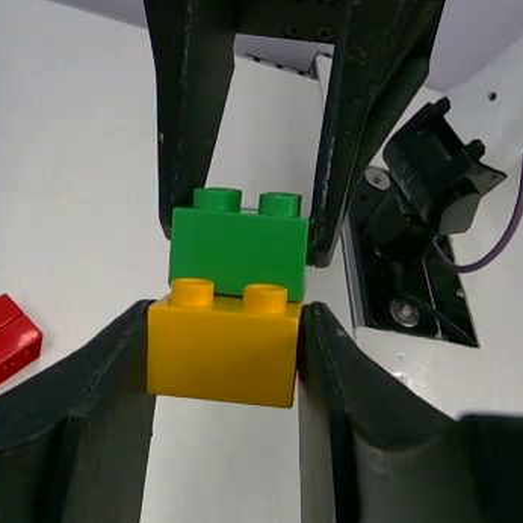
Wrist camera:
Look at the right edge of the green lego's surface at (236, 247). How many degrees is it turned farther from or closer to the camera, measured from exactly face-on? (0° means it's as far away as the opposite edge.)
8 degrees closer
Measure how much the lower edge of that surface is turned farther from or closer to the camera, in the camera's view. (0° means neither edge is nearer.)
2 degrees farther
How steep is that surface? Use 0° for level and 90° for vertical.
48 degrees
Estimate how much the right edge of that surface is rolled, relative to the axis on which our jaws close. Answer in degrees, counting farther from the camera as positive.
-7
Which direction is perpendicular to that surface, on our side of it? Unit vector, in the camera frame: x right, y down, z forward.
[-0.10, 0.06, -0.99]
